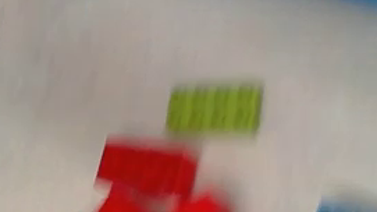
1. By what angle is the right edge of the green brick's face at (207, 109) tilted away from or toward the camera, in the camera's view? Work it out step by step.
Normal (right, down, forward): x=-0.44, y=-0.34, z=-0.83
Result: 26 degrees toward.
